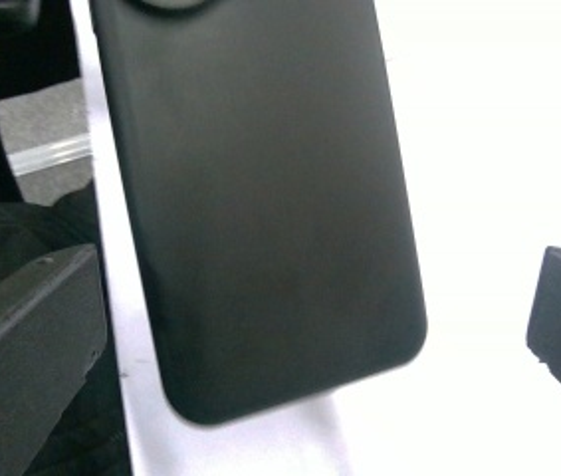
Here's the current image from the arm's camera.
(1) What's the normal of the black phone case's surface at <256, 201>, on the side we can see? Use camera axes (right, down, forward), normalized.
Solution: (0.24, -0.03, -0.97)
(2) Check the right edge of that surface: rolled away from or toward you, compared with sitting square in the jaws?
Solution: away
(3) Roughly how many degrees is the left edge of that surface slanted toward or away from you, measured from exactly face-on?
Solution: toward by 11 degrees
